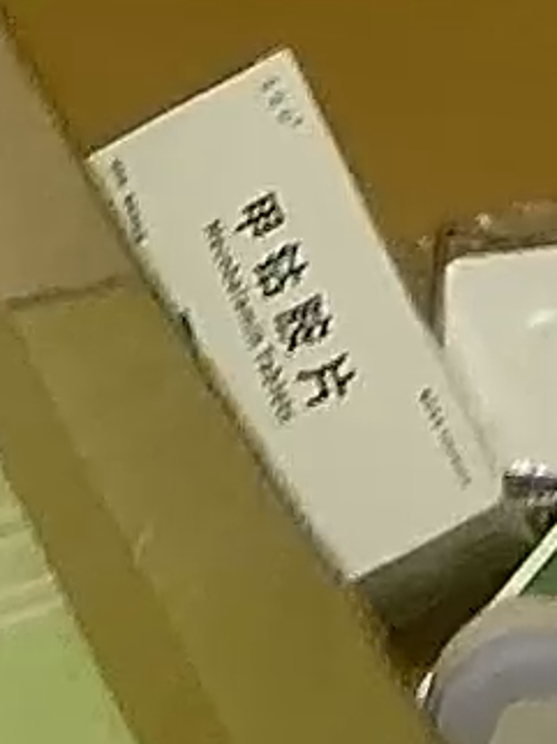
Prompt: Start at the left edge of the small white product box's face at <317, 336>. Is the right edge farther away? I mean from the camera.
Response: no

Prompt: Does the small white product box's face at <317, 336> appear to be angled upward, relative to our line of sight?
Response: yes

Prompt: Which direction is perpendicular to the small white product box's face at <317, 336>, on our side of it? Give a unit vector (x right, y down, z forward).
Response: (-0.40, -0.47, -0.79)

